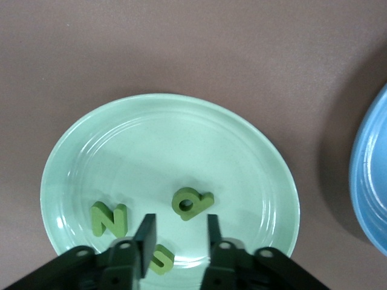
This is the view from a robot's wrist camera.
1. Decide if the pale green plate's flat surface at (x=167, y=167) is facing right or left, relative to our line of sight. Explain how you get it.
Normal (right, down, forward): [-0.07, 0.31, -0.95]
Result: left
